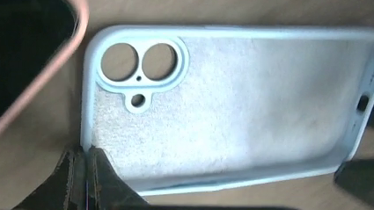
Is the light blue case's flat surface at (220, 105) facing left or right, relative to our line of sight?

Right

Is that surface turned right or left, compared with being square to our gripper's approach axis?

Right

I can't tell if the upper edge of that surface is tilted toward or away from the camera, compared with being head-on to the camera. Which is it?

Toward

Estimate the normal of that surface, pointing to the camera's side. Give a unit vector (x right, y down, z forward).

x=0.46, y=0.39, z=-0.80

